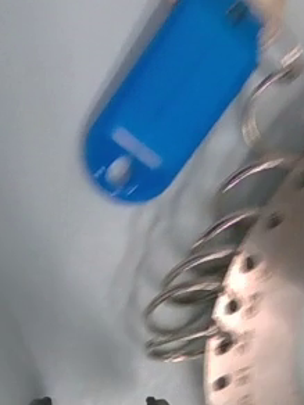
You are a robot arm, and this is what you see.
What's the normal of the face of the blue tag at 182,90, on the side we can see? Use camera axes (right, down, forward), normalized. x=0.35, y=0.26, z=-0.90
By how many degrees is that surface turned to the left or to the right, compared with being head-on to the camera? Right by 24 degrees.
